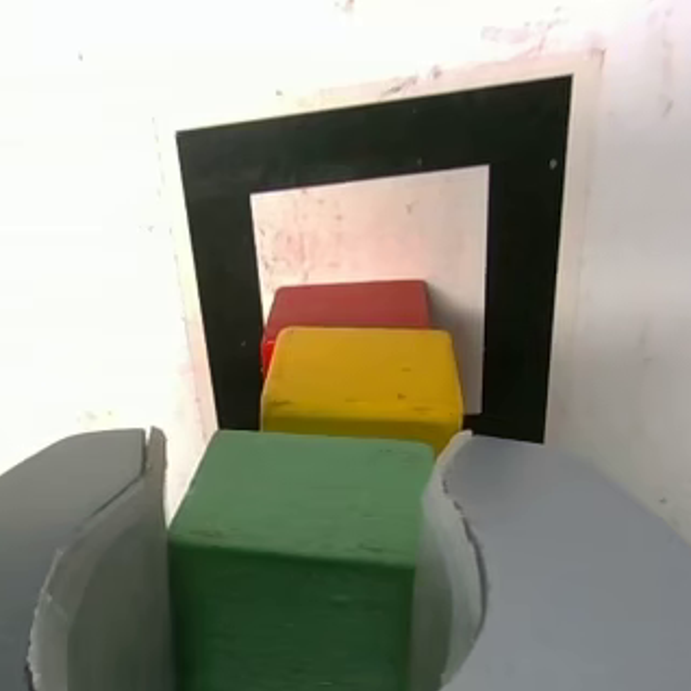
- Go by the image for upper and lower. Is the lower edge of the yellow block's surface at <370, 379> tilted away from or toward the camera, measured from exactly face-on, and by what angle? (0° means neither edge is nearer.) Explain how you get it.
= Normal (right, down, forward): [0.02, -0.89, -0.45]
Result: Toward by 61 degrees
